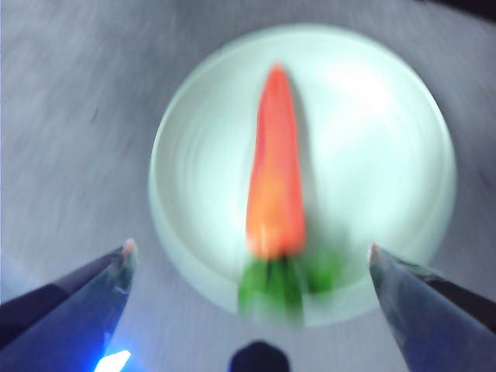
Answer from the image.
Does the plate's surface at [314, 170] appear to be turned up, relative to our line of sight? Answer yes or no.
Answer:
Yes.
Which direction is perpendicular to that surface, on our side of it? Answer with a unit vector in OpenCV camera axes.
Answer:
[-0.22, -0.13, -0.97]
